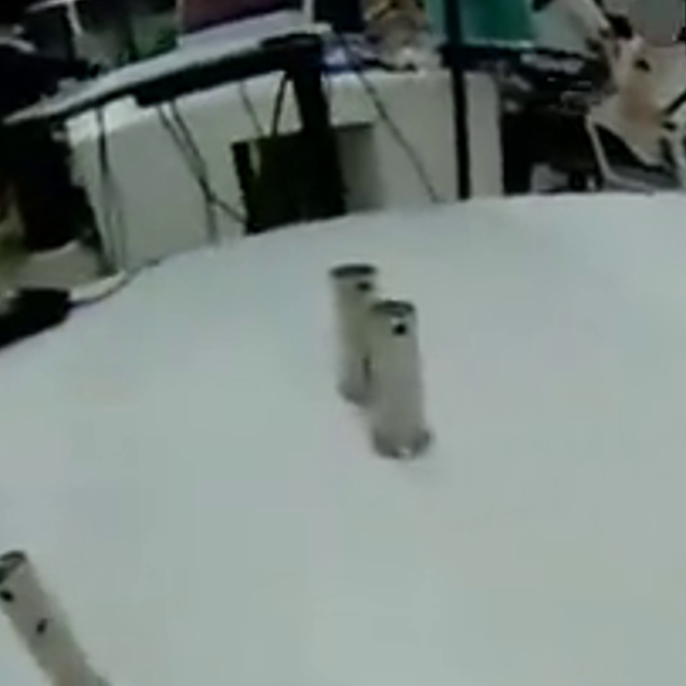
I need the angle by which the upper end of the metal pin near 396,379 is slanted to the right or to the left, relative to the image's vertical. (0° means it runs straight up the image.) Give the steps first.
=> Ends: upper 389,301; lower 401,458
Result: To the left by 4°.
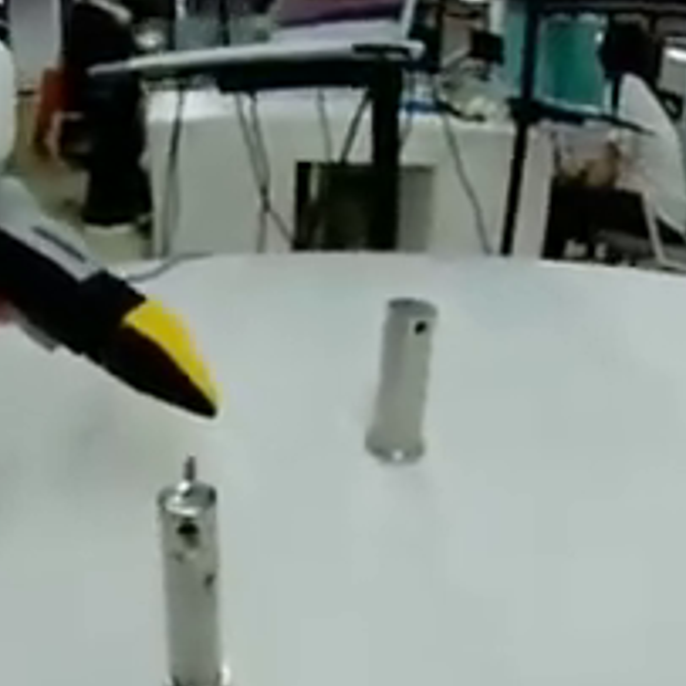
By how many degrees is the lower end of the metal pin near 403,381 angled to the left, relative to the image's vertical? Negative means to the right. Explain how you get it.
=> Ends: lower 393,462; upper 411,300
Result: 6
